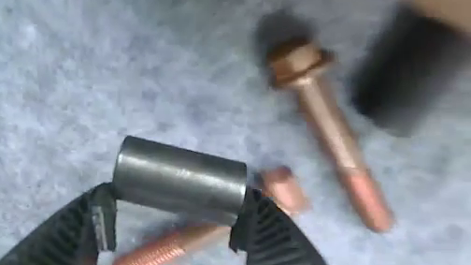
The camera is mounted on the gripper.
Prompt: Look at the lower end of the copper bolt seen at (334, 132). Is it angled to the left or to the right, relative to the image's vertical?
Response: Right.

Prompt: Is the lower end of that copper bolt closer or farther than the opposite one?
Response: Farther.

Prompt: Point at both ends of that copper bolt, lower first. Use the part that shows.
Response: (384, 231) and (288, 41)

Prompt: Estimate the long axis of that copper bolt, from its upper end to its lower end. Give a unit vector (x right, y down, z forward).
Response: (0.47, 0.83, 0.31)

